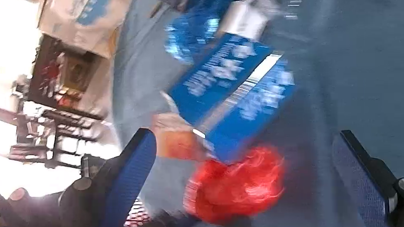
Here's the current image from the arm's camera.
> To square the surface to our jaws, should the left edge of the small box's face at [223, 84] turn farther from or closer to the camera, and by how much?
turn it 15 deg closer to the camera
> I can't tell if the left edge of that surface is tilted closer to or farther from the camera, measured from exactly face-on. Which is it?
farther from the camera
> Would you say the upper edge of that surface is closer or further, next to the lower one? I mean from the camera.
further
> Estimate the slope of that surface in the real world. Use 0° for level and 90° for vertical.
28 deg
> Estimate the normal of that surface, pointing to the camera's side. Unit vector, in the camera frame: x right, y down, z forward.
[-0.38, -0.43, -0.82]
